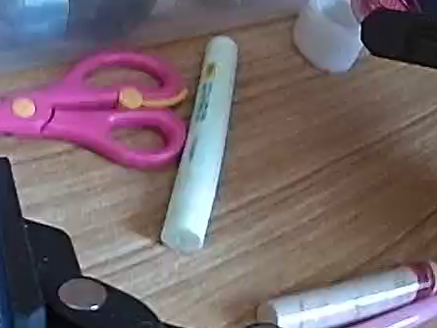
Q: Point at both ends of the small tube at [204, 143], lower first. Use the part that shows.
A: [180, 250] and [223, 35]
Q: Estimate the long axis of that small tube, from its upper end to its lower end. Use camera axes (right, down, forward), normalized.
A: [-0.13, 0.75, -0.65]
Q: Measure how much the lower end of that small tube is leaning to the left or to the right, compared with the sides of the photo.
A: 11 degrees to the left
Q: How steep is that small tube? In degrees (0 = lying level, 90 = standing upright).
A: 0 degrees
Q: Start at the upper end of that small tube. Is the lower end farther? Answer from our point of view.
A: no
